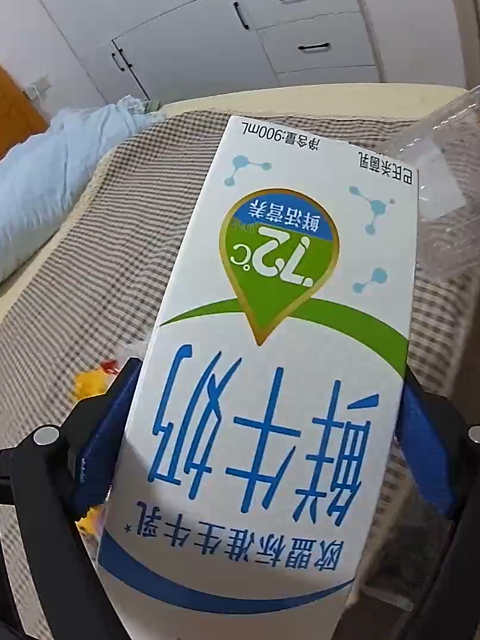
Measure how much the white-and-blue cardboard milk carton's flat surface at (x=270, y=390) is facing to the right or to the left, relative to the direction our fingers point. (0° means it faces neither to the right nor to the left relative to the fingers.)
6 degrees to the right
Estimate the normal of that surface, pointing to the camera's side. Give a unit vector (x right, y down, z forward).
[0.04, -0.25, -0.97]
